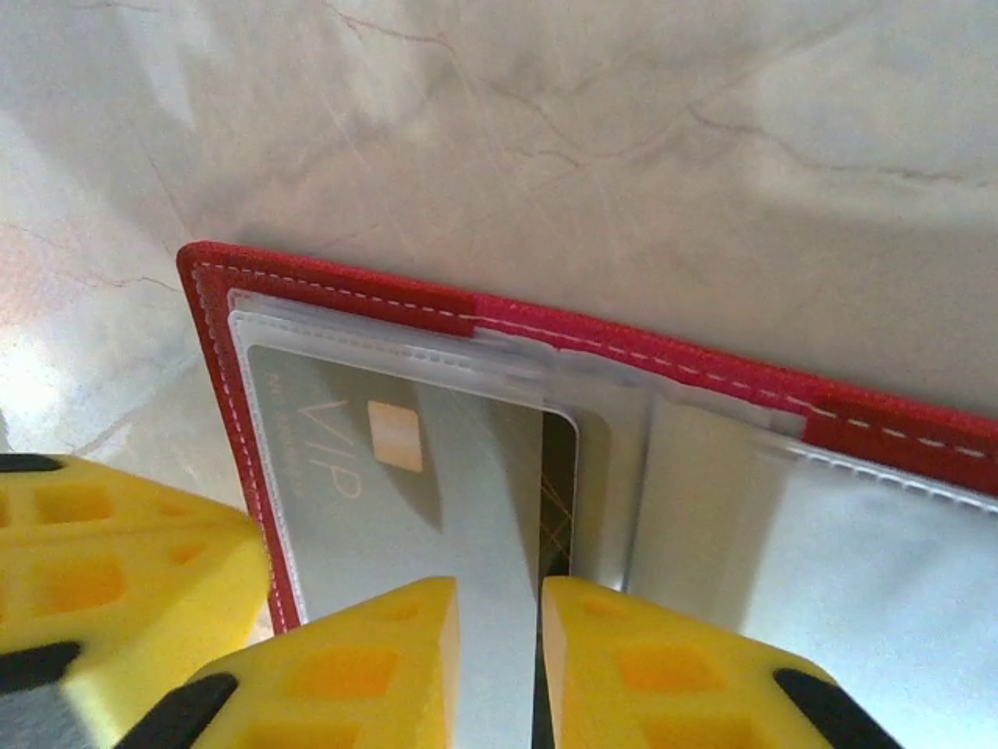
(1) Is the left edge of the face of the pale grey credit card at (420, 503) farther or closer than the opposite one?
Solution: Farther.
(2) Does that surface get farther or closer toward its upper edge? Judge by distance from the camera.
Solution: Closer.
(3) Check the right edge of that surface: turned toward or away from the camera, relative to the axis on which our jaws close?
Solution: Toward the camera.
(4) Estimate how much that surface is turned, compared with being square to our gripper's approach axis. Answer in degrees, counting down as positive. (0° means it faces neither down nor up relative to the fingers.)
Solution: 0
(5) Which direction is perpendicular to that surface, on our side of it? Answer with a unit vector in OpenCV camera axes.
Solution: [-0.47, 0.40, -0.79]
